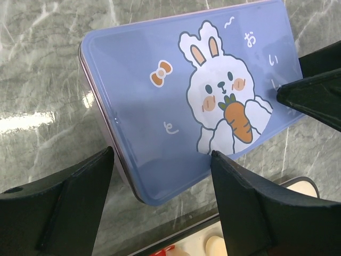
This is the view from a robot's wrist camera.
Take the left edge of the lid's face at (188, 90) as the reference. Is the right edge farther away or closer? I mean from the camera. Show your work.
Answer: Normal (right, down, forward): (0.43, -0.03, -0.90)
Result: Farther away.
